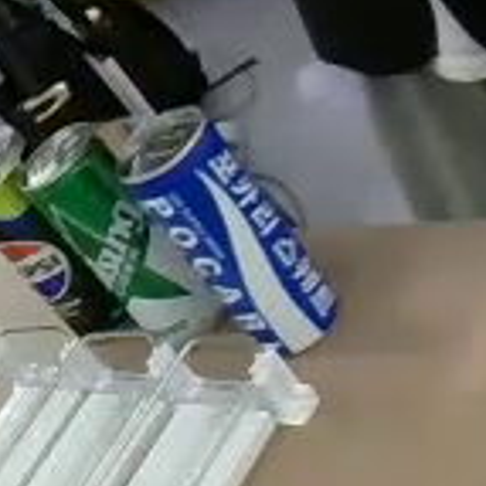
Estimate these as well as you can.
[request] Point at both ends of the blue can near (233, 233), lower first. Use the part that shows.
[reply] (316, 343) and (147, 125)
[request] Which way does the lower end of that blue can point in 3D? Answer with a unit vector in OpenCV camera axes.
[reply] [0.54, 0.69, 0.49]
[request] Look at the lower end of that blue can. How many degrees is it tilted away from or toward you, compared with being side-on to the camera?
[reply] 29 degrees away from me
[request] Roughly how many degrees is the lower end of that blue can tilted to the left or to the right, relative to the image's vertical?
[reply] 38 degrees to the right
